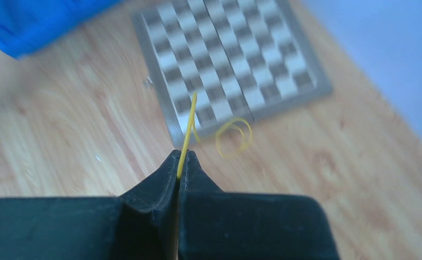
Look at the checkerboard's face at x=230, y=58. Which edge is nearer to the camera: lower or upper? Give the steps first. Normal (right, down, forward): x=-0.02, y=-0.17, z=-0.98
Result: the lower edge
